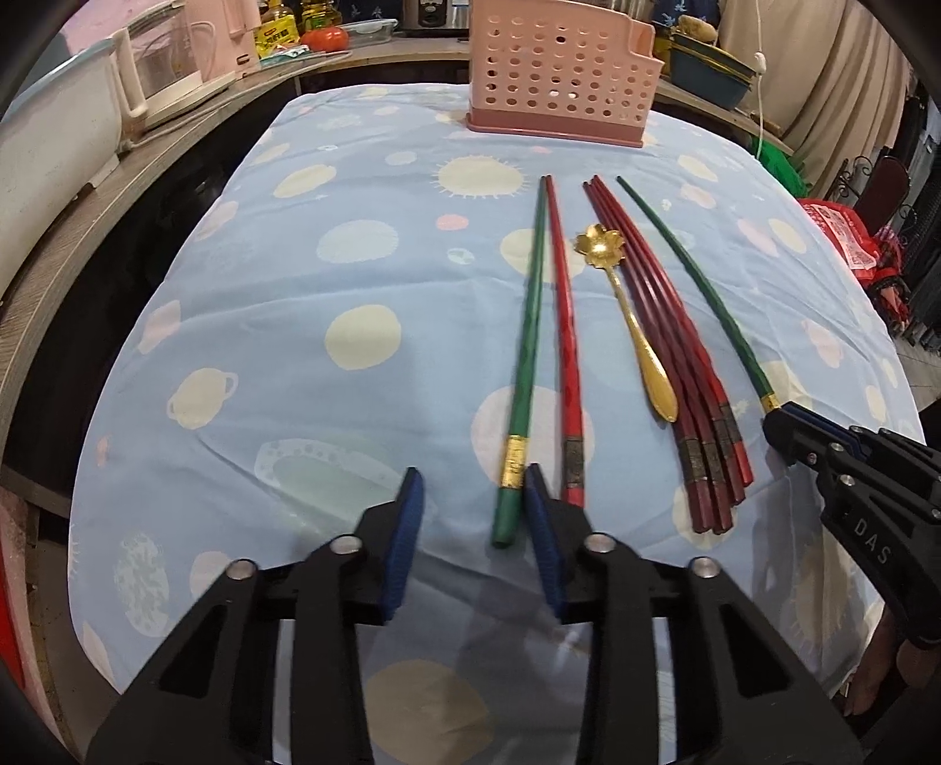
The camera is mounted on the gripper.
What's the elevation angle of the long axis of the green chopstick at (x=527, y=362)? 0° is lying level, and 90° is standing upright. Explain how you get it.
Ends: upper (x=543, y=176); lower (x=500, y=547)
Axis, lower to upper (right, down, forward): [0.18, -0.85, 0.50]
Up: [0.02, -0.49, -0.87]
Result: 1 degree
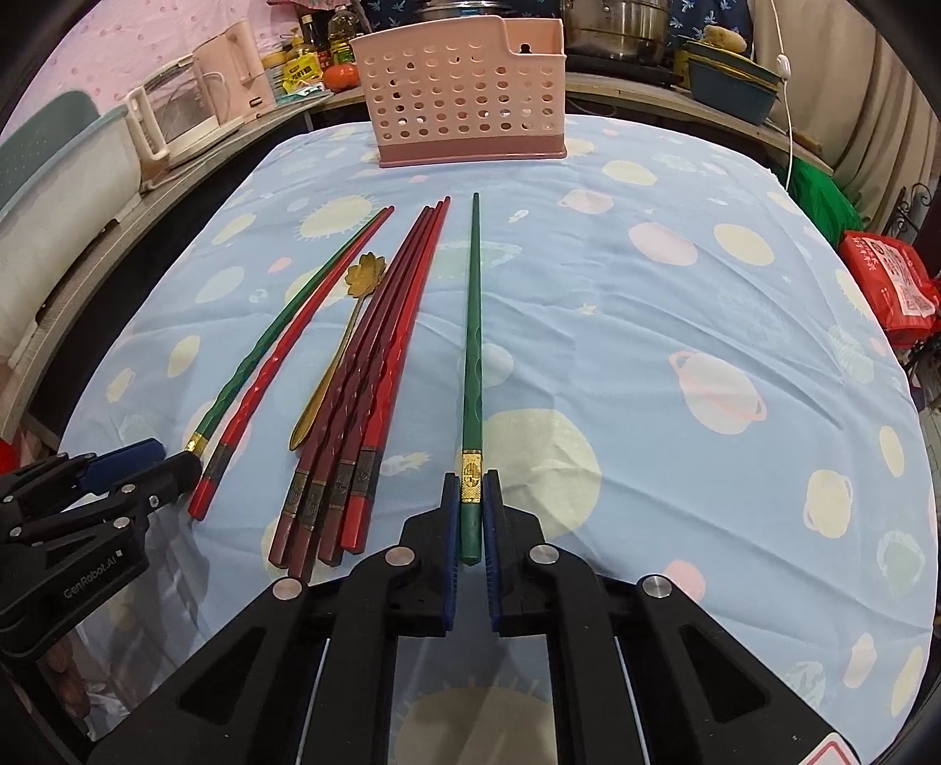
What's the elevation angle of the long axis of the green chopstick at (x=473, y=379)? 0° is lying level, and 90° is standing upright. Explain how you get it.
Ends: upper (x=475, y=193); lower (x=470, y=565)
Axis, lower to upper (right, down, forward): [0.01, -0.80, 0.60]
Up: [-0.10, -0.56, -0.82]
Result: 2 degrees
